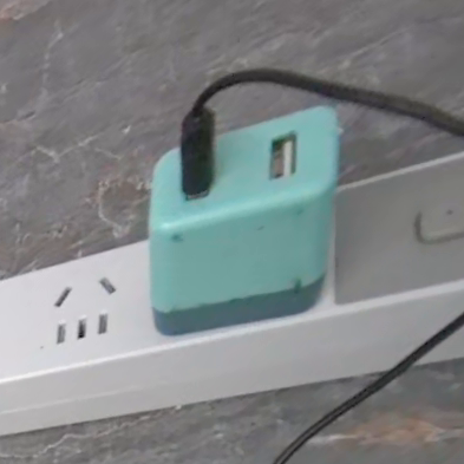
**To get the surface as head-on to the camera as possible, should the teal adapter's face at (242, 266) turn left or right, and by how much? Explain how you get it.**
Normal (right, down, forward): (0.04, 0.66, -0.75)
Result: turn it 4° left

